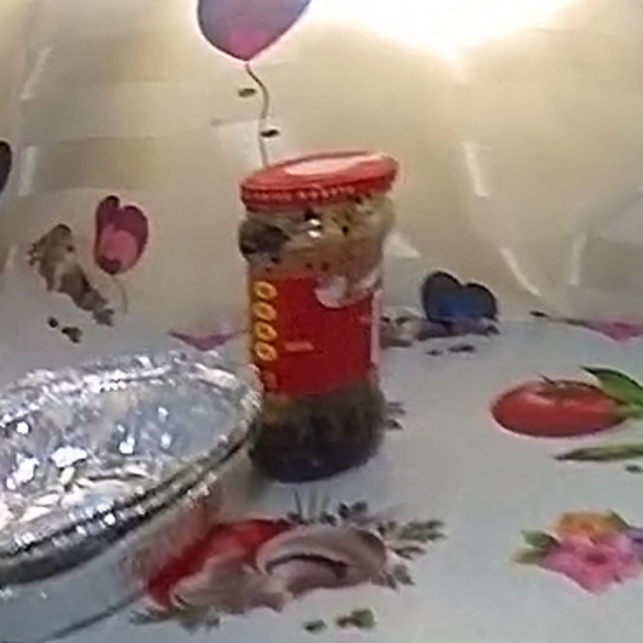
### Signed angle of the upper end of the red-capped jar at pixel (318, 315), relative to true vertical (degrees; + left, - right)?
0

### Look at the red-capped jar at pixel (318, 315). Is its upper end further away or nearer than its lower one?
nearer

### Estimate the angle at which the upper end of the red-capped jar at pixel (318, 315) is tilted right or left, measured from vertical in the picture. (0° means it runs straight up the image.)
right by 1 deg

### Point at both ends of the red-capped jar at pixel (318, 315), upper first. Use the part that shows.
(326, 151) and (320, 480)

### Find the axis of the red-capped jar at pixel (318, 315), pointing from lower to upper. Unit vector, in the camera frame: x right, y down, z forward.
(-0.06, -0.95, -0.31)

